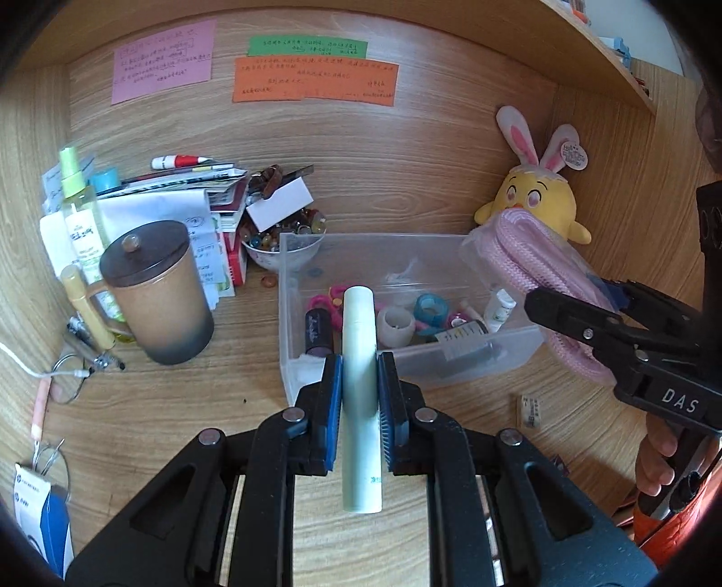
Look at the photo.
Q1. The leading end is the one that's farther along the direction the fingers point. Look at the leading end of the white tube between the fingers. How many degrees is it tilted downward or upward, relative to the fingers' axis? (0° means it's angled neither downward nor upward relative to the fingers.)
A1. 41 deg upward

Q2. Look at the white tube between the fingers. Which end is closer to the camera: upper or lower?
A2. The lower end

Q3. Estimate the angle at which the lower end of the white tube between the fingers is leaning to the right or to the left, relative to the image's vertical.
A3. 1 deg to the right

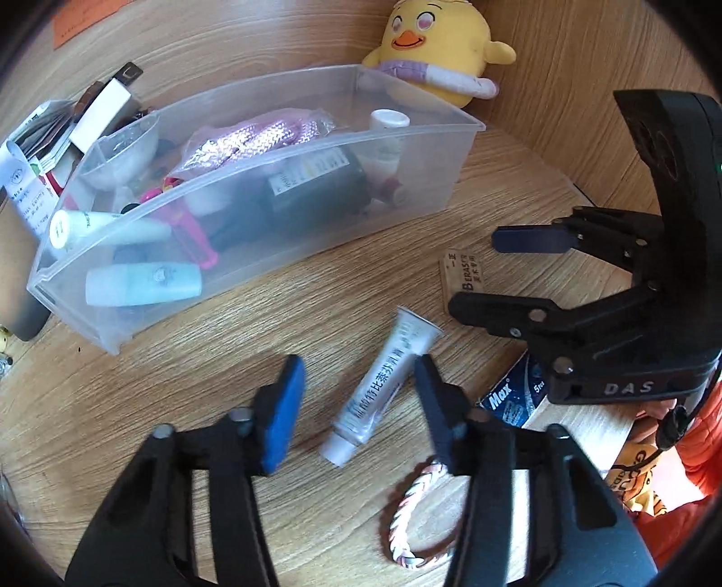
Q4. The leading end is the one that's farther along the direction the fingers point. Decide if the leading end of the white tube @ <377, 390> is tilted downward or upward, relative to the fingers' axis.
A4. Upward

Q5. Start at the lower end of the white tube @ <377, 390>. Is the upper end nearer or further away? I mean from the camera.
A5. Further away

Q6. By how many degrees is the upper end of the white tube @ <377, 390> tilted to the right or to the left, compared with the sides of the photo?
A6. 32 deg to the right

